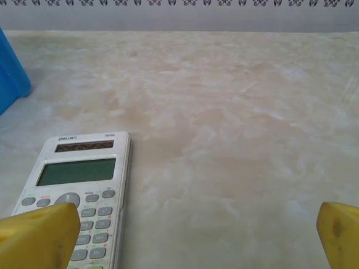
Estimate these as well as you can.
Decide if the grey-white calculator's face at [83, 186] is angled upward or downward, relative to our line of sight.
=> Up.
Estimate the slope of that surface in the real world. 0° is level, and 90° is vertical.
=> 1 deg.
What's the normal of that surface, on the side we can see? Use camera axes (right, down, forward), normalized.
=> x=-0.06, y=-0.69, z=-0.72
